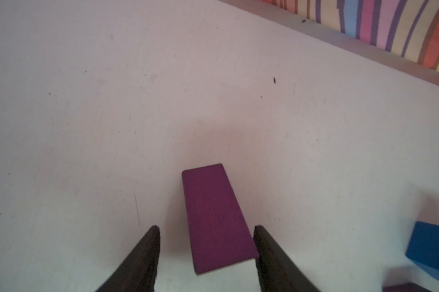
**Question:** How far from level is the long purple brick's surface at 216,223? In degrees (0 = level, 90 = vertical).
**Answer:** 41 deg.

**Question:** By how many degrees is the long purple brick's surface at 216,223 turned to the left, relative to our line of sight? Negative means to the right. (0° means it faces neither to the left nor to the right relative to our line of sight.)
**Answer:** -3

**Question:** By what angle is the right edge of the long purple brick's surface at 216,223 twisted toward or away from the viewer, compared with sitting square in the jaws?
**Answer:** 0 deg.

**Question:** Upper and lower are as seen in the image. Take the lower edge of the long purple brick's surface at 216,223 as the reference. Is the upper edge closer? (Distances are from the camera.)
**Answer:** No.

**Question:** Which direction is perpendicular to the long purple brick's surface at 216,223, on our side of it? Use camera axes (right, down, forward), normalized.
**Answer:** x=0.05, y=-0.75, z=-0.66

